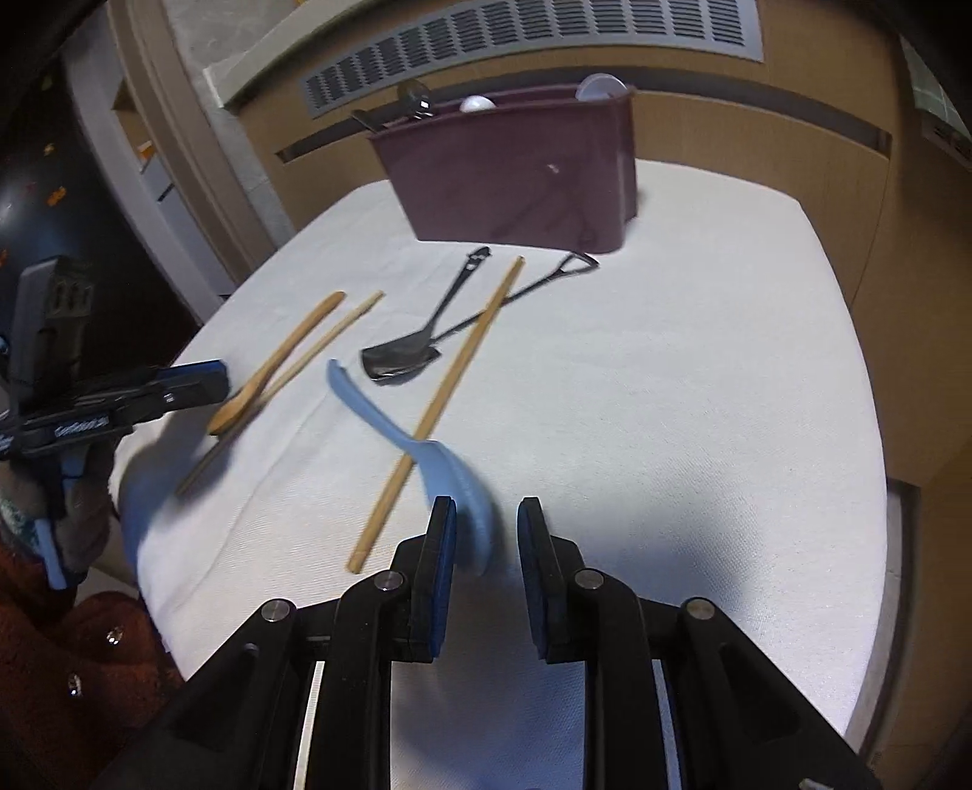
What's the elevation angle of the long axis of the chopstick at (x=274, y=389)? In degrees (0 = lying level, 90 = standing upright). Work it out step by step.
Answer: Ends: left (x=178, y=496); right (x=383, y=292)
Axis, right to left (right, down, forward): (-0.66, 0.67, -0.34)
Up: (-0.24, -0.61, -0.75)
Result: 0°
